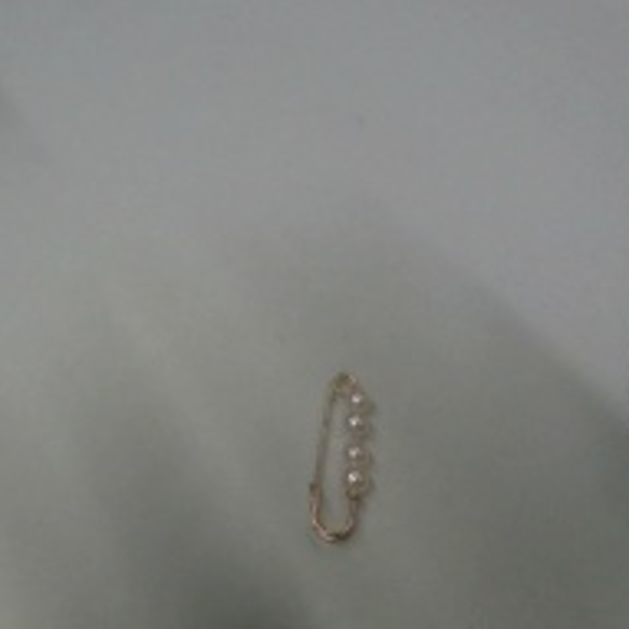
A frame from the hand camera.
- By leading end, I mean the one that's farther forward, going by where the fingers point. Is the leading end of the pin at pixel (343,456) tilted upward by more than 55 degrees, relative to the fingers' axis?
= no
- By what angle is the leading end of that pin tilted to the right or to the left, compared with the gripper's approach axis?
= 16 degrees to the right
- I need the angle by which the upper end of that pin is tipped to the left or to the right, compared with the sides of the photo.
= 8 degrees to the right
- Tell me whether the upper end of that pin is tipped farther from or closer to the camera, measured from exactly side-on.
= farther from the camera
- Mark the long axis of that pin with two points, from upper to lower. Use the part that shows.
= (355,375) and (331,542)
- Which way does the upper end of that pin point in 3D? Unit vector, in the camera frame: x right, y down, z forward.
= (0.16, -0.81, 0.56)
